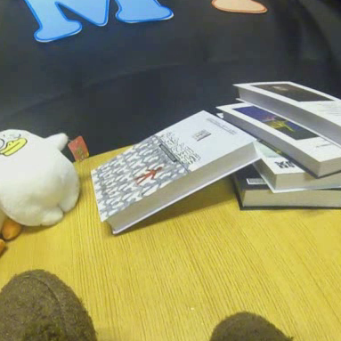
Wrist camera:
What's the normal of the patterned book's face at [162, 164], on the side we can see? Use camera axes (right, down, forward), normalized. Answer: (-0.44, -0.74, -0.52)
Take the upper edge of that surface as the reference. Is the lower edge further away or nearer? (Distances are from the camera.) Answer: Nearer
